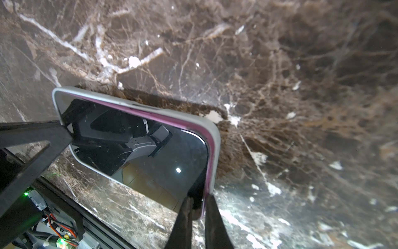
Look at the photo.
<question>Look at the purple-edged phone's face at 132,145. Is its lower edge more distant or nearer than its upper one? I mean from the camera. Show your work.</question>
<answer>Normal (right, down, forward): x=-0.37, y=0.36, z=-0.86
Result: More distant</answer>
